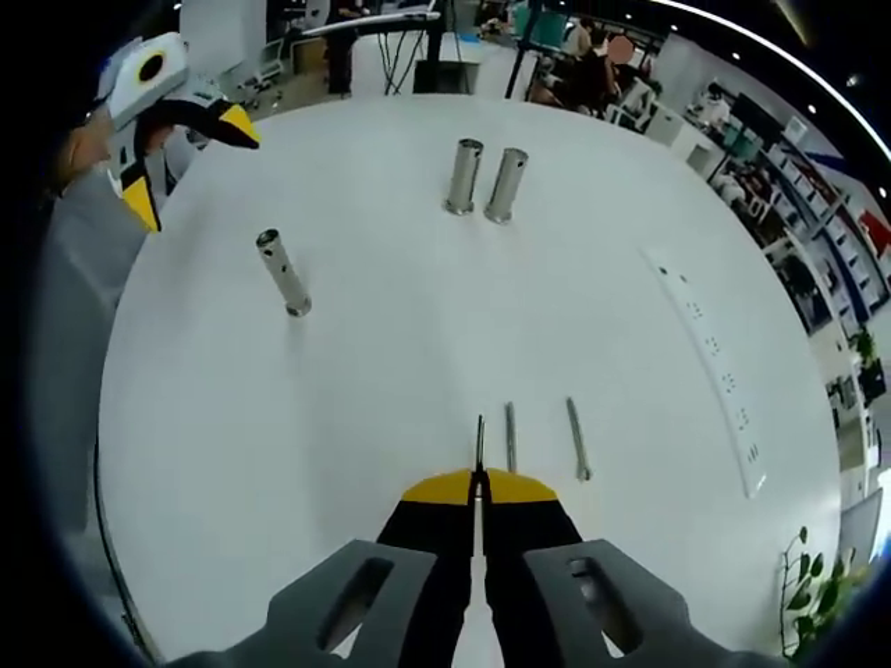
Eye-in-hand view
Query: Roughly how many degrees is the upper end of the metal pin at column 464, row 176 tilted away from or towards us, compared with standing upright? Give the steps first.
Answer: Ends: upper column 472, row 139; lower column 456, row 214
Axis, lower to upper (right, down, forward): [0.11, -0.50, -0.86]
Up: [0.10, -0.47, -0.88]
Result: 2 deg away
